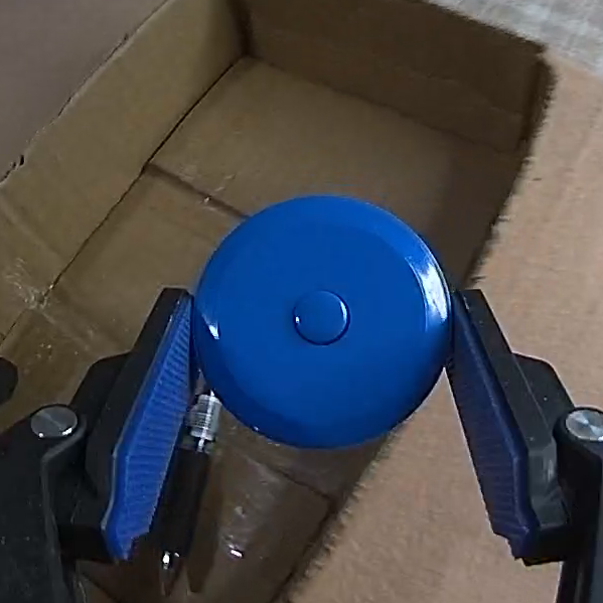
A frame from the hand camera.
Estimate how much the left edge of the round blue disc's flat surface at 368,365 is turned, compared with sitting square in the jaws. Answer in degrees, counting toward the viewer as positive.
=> -2
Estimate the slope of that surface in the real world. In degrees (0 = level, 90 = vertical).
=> 15°.
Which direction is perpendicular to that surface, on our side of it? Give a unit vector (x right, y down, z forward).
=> x=-0.06, y=-0.13, z=-0.99
